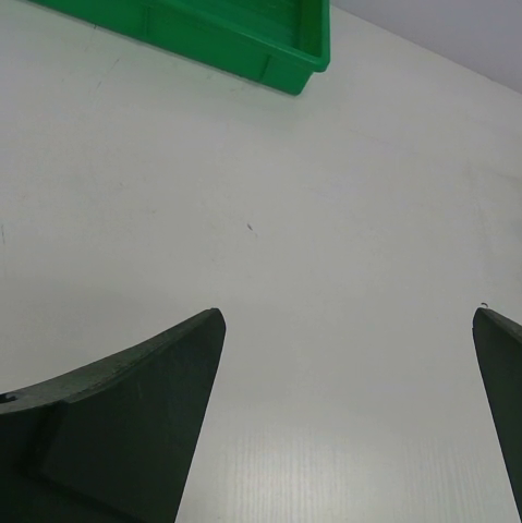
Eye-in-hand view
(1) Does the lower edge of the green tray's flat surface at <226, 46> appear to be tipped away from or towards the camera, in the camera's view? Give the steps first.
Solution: Normal (right, down, forward): x=-0.12, y=0.92, z=-0.37
Result: away
